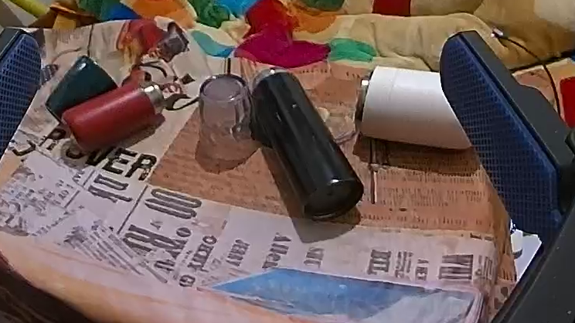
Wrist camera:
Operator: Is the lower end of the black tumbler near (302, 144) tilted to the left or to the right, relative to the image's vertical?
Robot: Right.
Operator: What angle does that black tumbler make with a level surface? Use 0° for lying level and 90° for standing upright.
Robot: 0°.
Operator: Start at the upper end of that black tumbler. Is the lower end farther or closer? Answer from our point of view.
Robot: Closer.
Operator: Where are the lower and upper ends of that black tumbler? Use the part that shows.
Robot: (343, 213) and (261, 73)
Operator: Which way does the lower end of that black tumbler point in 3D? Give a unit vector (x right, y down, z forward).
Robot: x=0.35, y=0.69, z=-0.64
